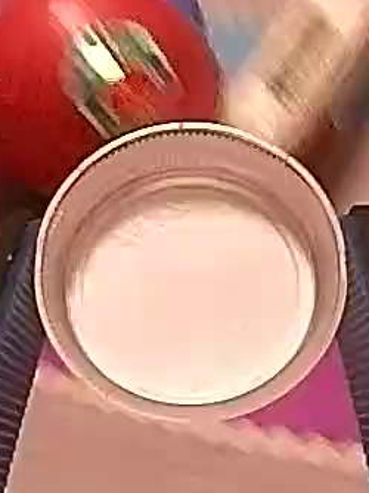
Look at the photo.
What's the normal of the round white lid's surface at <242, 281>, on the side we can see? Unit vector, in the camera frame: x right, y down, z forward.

x=0.06, y=-0.32, z=-0.94

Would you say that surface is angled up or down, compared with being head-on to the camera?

up

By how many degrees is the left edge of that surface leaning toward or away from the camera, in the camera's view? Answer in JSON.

{"direction": "toward", "degrees": 7}

